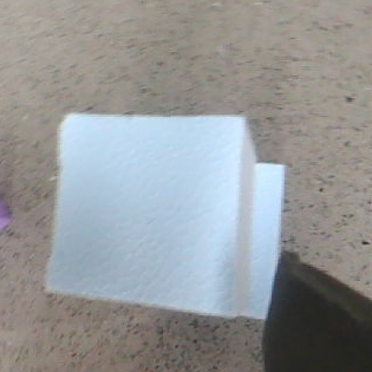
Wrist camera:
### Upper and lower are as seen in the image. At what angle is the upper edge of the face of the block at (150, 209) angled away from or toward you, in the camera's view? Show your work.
Normal (right, down, forward): x=-0.16, y=-0.15, z=-0.97
Result: Away from me by 7 degrees

